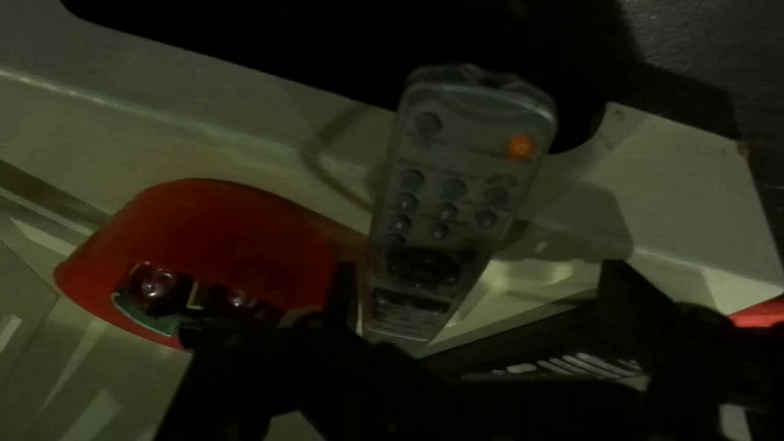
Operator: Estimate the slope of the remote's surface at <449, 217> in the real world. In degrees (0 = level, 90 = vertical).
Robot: 6°
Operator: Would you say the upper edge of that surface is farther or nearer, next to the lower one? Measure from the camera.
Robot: nearer
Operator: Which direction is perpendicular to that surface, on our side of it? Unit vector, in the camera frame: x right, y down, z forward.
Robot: x=-0.15, y=0.74, z=-0.66
